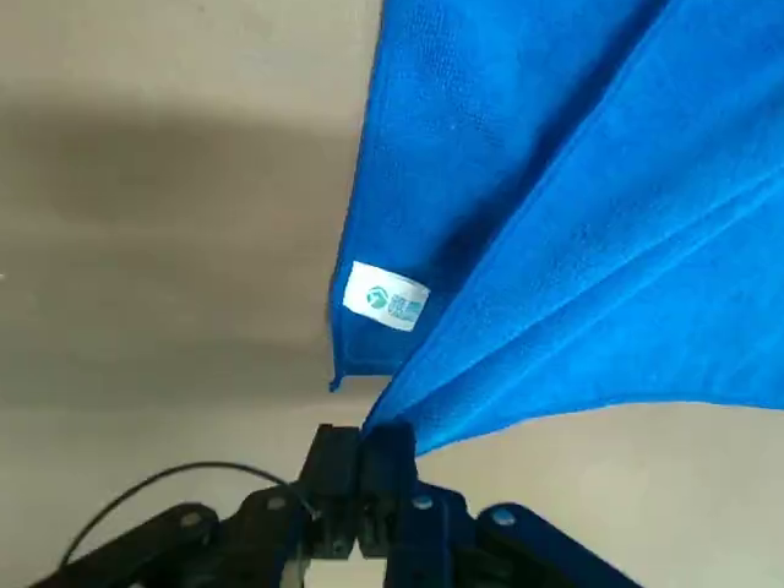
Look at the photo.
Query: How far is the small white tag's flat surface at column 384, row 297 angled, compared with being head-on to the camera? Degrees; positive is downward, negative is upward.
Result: 22
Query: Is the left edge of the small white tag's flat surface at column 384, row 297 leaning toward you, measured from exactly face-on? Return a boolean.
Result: True
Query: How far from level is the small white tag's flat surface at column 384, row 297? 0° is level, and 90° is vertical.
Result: 5 degrees
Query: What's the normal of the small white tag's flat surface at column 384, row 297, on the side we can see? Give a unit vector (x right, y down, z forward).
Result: x=0.20, y=0.37, z=-0.91
